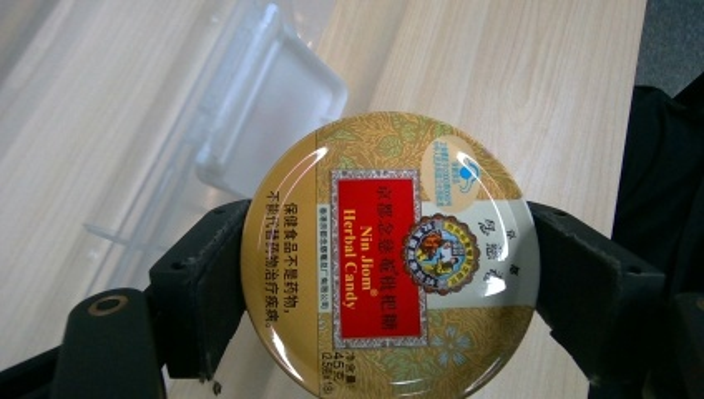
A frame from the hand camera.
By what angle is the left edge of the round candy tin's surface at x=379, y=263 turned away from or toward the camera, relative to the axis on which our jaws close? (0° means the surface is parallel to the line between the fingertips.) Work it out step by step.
Normal (right, down, forward): [0.01, -0.13, -0.99]
Line between the fingertips: [1.00, 0.00, 0.00]
Result: 1° toward

